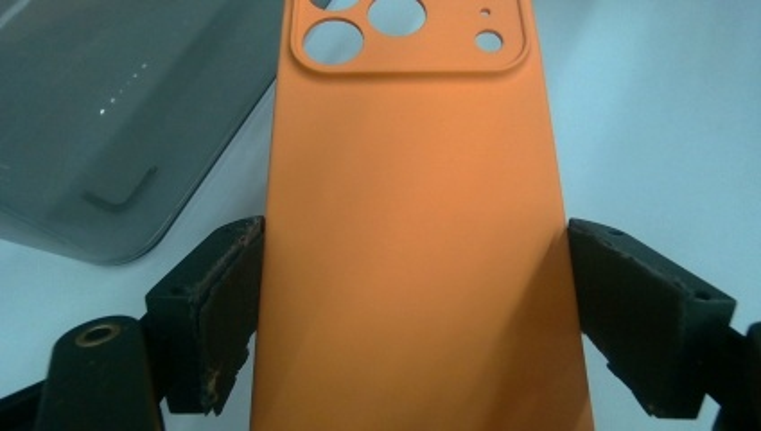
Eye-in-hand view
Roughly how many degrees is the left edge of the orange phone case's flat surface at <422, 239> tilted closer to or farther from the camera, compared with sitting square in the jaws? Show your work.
Normal (right, down, forward): (0.02, -0.26, -0.96)
Line between the fingertips: (1.00, 0.00, 0.00)
Result: 1° closer

